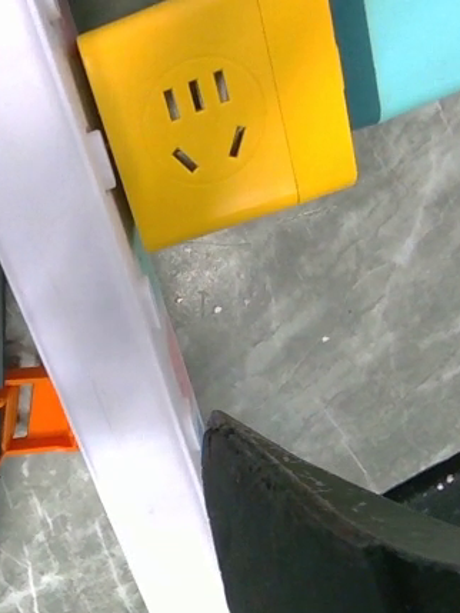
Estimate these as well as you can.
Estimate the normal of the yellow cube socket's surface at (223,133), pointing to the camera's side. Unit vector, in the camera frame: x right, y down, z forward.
[0.18, 0.37, -0.91]

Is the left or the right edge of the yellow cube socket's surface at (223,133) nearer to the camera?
the left edge

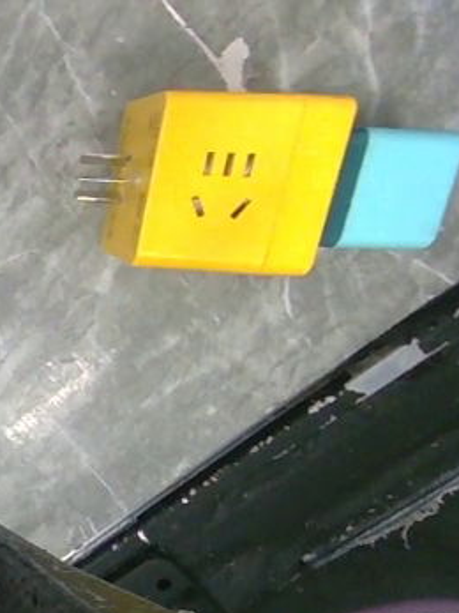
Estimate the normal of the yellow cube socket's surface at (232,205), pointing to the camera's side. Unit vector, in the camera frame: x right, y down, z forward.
[0.31, 0.18, -0.93]

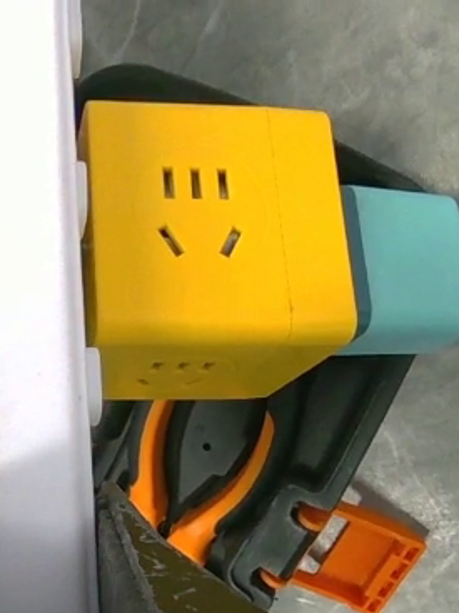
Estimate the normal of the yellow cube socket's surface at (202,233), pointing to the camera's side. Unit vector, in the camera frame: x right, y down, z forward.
[0.35, -0.33, -0.88]

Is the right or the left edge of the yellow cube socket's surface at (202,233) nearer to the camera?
the left edge

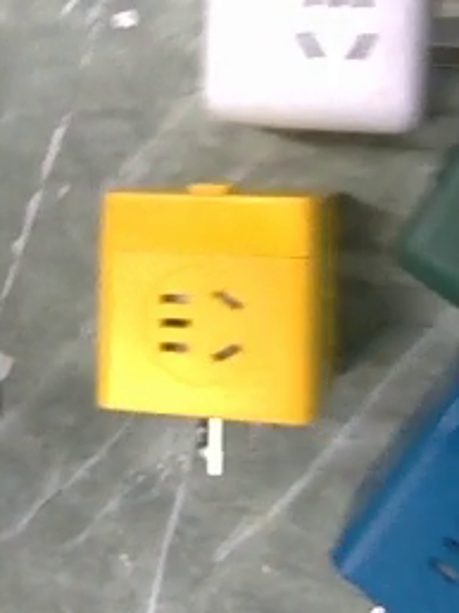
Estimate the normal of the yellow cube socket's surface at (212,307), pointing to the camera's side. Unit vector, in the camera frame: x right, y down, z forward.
[-0.23, 0.15, -0.96]

